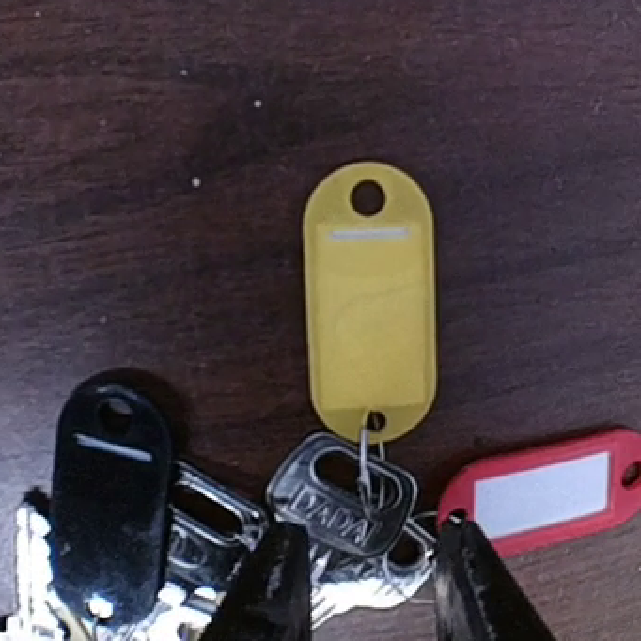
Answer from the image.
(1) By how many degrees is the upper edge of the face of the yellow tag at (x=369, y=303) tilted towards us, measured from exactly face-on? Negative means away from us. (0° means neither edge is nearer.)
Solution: 9
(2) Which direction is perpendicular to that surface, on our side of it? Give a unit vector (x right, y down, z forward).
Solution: (0.05, 0.18, -0.98)
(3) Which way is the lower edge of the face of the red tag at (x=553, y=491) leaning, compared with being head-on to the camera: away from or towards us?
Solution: Away from us.
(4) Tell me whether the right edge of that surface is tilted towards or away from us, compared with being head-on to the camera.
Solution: Away from us.
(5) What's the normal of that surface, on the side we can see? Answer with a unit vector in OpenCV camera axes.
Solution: (0.11, 0.15, -0.98)
